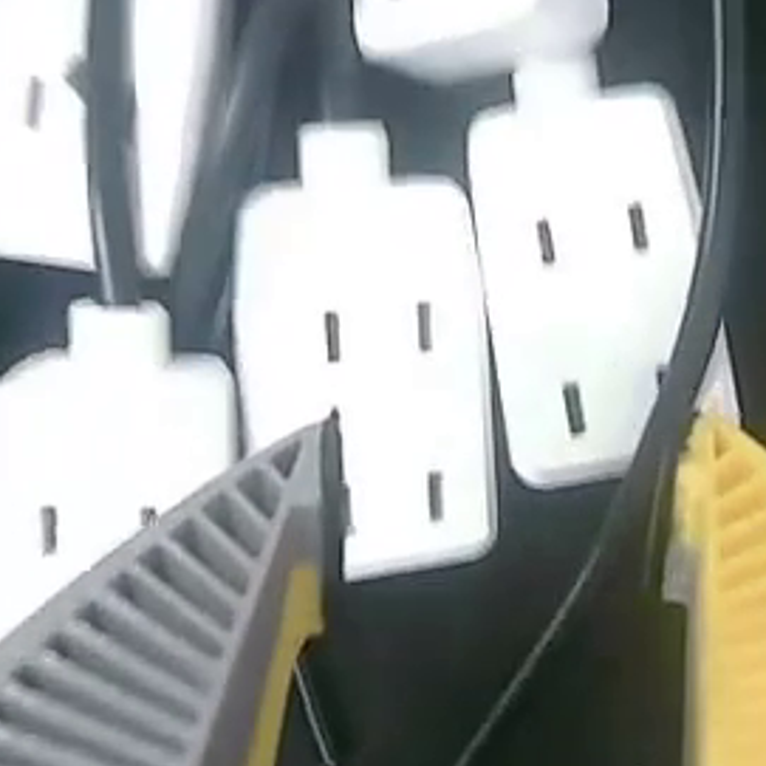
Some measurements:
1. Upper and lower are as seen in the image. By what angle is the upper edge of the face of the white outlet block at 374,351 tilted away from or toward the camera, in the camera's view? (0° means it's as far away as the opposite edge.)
3 degrees away from the camera
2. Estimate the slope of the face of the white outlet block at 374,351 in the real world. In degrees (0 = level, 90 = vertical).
9 degrees
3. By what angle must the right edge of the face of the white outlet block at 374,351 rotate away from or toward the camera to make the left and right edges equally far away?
turn it 1 degree toward the camera
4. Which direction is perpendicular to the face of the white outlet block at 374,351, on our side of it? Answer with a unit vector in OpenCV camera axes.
(0.03, -0.03, -1.00)
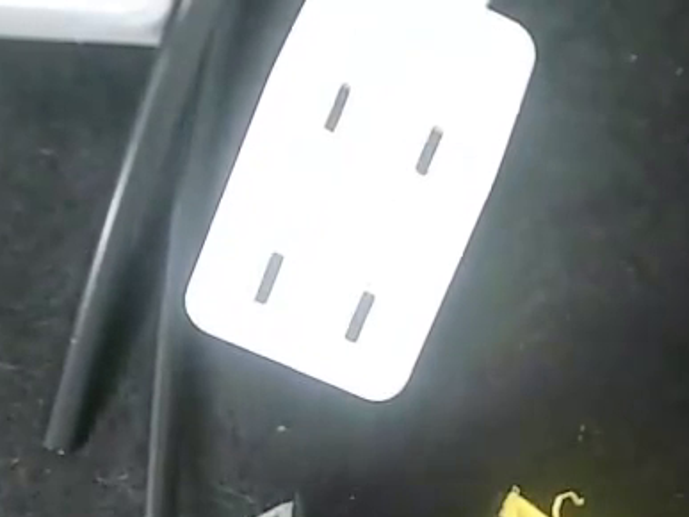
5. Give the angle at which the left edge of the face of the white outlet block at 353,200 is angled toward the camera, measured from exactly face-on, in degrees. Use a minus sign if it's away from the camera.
2
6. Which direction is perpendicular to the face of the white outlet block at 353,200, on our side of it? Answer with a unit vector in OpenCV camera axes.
(0.02, -0.03, -1.00)
